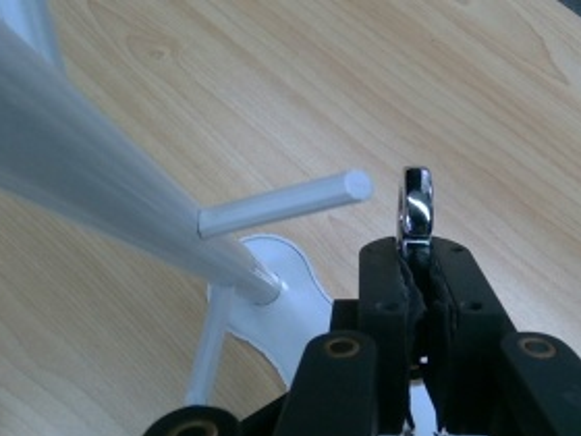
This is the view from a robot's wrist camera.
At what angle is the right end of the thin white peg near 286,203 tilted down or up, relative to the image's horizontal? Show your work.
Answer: Ends: right 371,182; left 196,225
Result: 14 degrees up
